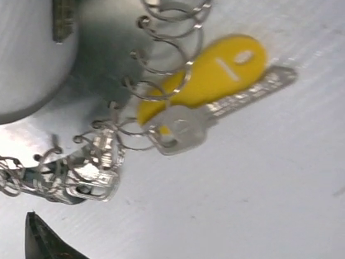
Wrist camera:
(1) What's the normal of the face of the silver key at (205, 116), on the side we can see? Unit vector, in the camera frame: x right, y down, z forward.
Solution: x=0.16, y=0.59, z=-0.79
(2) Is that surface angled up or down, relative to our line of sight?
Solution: Down
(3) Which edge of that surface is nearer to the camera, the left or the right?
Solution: Left
